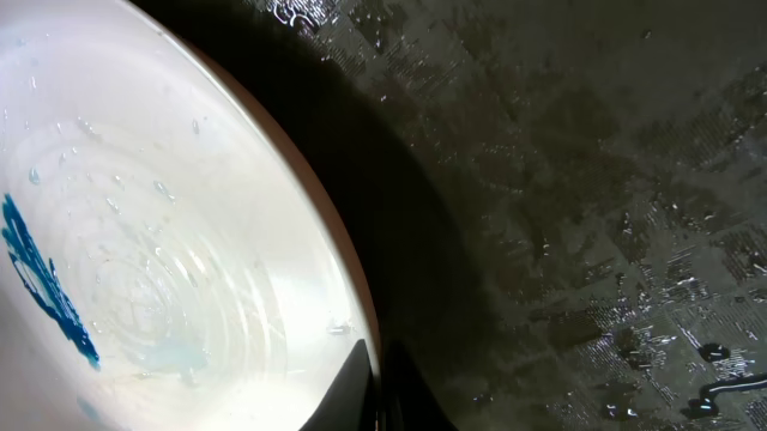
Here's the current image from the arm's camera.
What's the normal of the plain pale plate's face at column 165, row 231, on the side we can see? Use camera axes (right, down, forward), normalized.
(-0.31, 0.39, -0.87)
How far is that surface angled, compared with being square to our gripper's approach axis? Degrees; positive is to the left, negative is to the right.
18
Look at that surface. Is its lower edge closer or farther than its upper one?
farther
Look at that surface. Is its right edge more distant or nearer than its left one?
nearer
